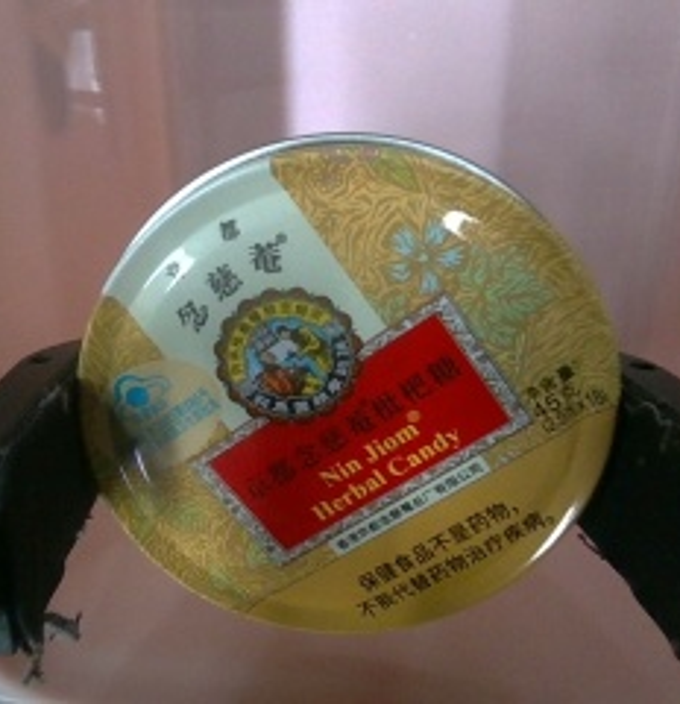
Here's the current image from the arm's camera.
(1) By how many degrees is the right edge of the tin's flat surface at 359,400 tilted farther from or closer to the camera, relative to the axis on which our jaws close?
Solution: closer by 4°
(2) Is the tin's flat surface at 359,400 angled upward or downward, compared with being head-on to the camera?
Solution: down
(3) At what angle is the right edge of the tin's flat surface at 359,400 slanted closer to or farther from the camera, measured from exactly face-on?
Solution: farther by 5°
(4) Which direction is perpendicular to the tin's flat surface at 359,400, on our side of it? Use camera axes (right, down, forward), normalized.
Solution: [0.05, 0.26, -0.96]
